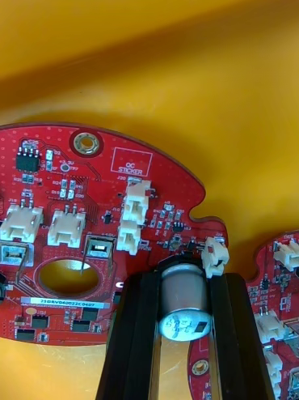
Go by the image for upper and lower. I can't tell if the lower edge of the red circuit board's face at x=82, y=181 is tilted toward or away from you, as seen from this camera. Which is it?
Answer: Away
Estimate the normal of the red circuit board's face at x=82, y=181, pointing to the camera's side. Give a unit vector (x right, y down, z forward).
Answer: x=0.07, y=0.48, z=-0.87
